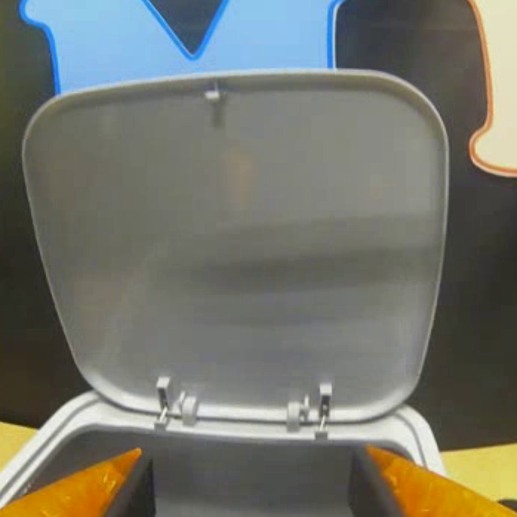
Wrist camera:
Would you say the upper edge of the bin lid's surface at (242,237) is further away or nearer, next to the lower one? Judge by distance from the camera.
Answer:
Nearer.
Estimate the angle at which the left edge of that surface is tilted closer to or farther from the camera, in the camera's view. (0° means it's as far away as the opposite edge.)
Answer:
Farther by 7°.
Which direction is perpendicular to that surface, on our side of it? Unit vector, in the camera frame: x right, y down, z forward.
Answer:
[-0.08, 0.39, -0.92]
